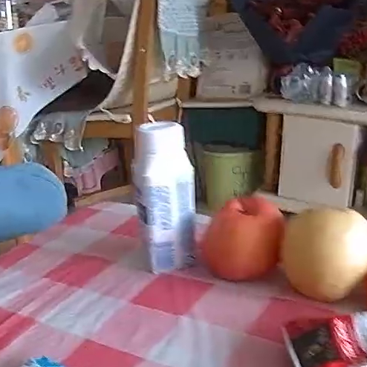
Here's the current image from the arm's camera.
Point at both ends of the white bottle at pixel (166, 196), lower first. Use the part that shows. (174, 271) and (158, 121)
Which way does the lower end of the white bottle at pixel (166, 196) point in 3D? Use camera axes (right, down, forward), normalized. [0.09, 0.96, 0.25]
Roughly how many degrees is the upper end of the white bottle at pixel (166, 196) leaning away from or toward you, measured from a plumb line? 3 degrees away from me
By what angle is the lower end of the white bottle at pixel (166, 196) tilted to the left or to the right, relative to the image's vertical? 6 degrees to the right
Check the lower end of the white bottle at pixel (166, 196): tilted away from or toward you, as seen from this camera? away from me
